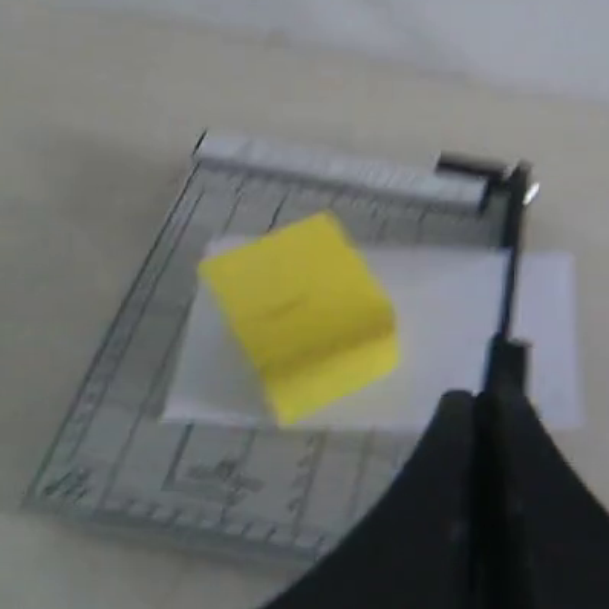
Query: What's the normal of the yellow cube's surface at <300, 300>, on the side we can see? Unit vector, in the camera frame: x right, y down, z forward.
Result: [-0.14, -0.56, -0.81]
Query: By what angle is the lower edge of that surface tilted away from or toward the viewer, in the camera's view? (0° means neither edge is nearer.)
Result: toward the viewer by 35 deg
